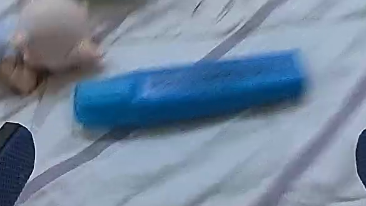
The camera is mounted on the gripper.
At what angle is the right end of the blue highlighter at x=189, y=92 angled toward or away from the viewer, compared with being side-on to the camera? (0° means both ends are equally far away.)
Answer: 0°
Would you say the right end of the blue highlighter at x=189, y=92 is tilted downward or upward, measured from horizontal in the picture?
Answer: Up
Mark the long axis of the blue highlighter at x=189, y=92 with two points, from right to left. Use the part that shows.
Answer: x=304, y=71 and x=73, y=109
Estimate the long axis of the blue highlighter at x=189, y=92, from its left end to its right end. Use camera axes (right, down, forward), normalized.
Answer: x=0.99, y=-0.16, z=-0.02
